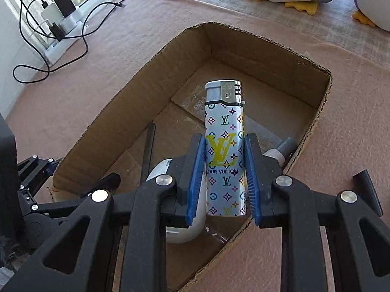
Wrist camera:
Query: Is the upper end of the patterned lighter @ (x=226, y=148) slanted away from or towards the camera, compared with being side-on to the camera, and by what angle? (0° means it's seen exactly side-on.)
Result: towards the camera by 5 degrees
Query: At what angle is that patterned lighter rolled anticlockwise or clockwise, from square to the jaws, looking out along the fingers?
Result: anticlockwise by 2 degrees
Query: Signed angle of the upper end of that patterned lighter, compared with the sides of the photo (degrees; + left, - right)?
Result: 2
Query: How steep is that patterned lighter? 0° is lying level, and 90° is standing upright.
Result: 23 degrees
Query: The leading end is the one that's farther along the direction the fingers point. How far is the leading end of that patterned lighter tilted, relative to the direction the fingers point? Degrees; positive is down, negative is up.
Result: -62
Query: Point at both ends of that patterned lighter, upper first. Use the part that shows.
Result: (x=224, y=80) and (x=228, y=216)
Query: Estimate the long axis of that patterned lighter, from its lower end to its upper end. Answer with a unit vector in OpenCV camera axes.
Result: [-0.02, -1.00, -0.06]
